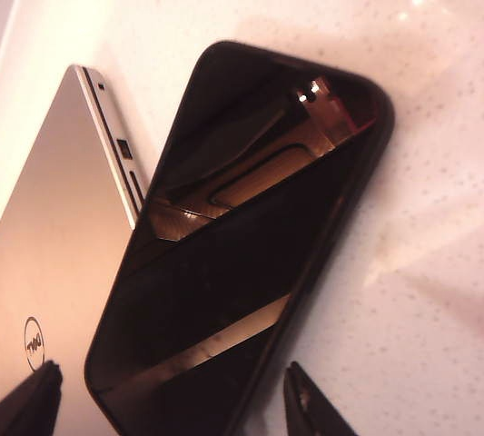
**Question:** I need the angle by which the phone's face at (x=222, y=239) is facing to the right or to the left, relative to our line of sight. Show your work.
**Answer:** Normal (right, down, forward): (-0.60, -0.05, -0.80)
Result: Left by 40 degrees.

